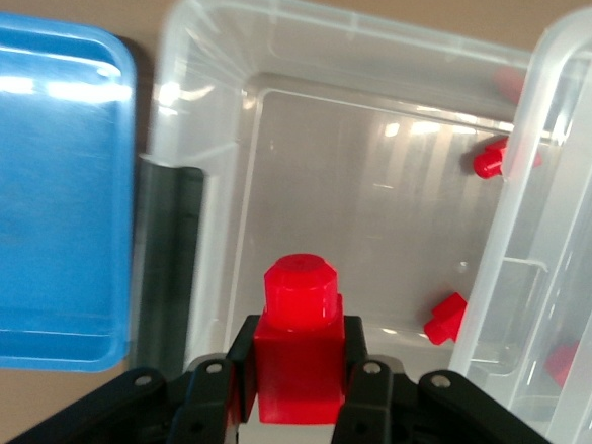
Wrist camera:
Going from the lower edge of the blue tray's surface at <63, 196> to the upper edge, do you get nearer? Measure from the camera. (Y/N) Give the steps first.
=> Normal (right, down, forward): (0.02, 0.25, -0.97)
Result: Y
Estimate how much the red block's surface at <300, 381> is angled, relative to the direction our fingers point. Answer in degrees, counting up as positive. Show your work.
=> Normal (right, down, forward): (-0.12, 0.16, -0.98)
Fingers: (0.08, -0.13, 0.99)
Result: -2
